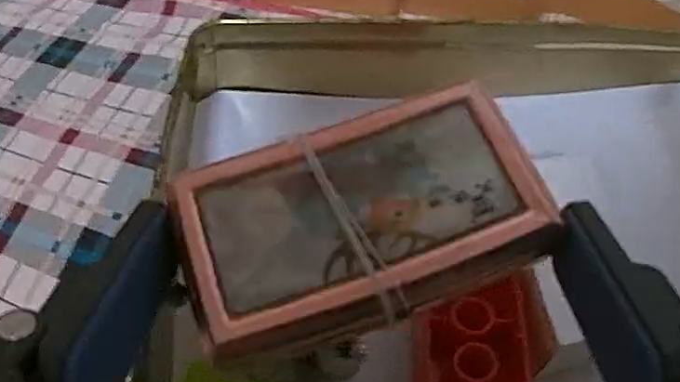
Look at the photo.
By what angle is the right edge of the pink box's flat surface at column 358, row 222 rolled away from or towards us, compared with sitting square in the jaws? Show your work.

Normal (right, down, forward): (-0.02, -0.44, -0.90)
Line between the fingertips: (1.00, 0.01, -0.03)
Result: 0°

